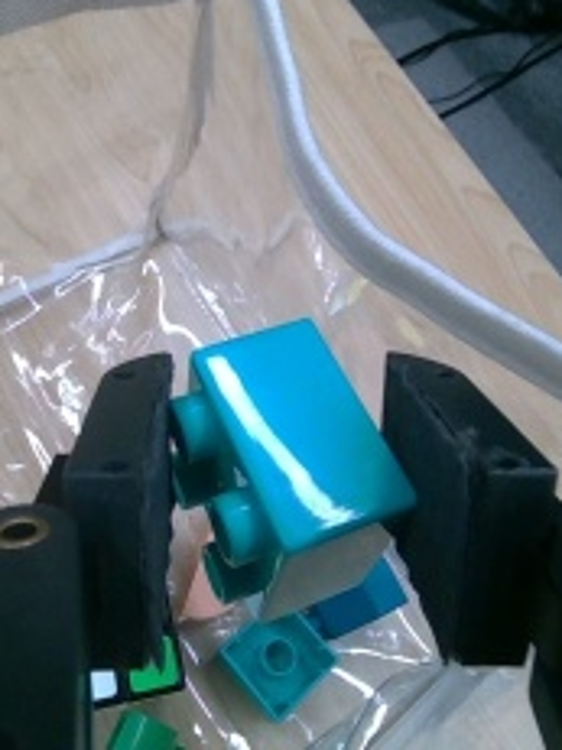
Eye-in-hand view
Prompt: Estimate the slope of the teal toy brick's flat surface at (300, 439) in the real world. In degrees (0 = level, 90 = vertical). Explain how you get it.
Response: Normal (right, down, forward): x=0.15, y=-0.57, z=-0.81
Up: x=0.24, y=-0.40, z=-0.89
Result: 12 degrees

